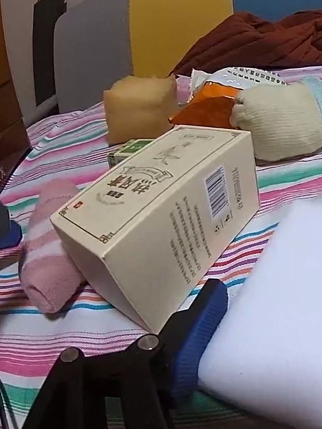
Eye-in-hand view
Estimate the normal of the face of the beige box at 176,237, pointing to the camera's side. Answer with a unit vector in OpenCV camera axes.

(0.67, 0.24, -0.71)

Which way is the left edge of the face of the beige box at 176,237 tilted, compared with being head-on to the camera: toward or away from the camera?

toward

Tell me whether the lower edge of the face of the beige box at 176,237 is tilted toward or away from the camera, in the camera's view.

away

